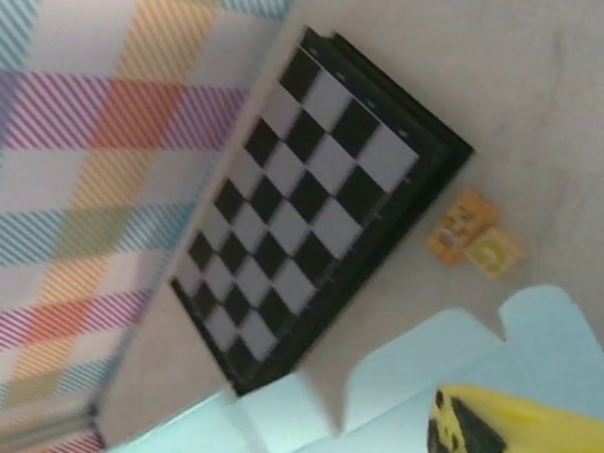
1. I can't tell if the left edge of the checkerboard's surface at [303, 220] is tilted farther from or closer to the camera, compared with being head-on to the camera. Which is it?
Farther
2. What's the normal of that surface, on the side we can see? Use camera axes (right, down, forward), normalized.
(-0.67, 0.09, -0.74)
